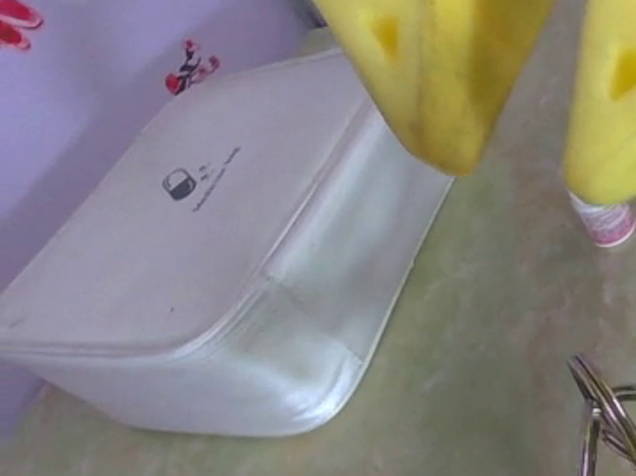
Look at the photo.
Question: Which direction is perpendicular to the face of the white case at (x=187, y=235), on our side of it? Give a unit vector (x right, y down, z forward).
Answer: (-0.55, -0.65, -0.52)

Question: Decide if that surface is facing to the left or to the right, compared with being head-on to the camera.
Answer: Left

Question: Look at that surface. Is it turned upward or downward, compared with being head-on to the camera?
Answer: Up

